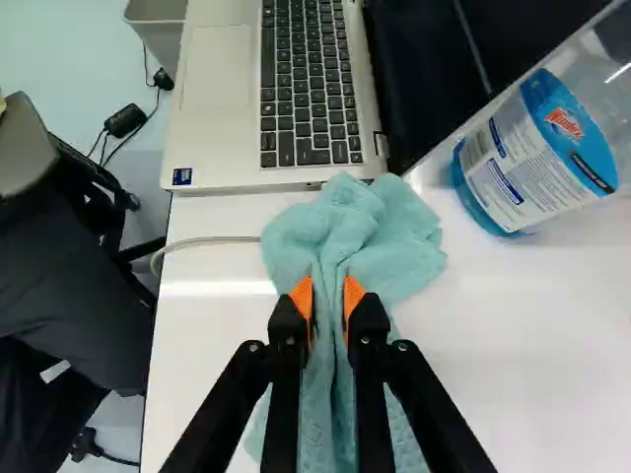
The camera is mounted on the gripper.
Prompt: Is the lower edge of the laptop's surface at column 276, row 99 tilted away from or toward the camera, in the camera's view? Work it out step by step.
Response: Normal (right, down, forward): x=-0.01, y=-0.30, z=-0.96
Result: toward

